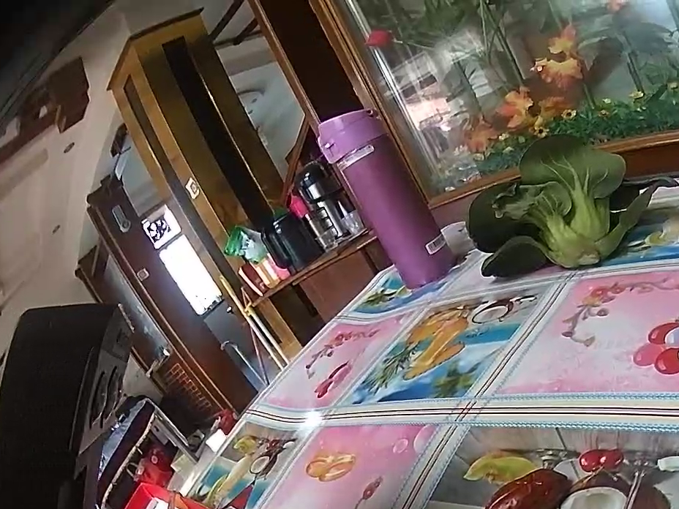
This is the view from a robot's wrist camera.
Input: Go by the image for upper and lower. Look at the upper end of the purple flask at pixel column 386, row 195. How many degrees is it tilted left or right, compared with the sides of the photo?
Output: 32° left
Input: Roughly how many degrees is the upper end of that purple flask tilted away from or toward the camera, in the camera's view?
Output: 1° toward
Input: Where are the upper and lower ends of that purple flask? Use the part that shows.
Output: column 334, row 114 and column 438, row 278
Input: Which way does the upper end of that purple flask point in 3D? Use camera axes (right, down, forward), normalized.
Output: (-0.59, -0.81, -0.07)
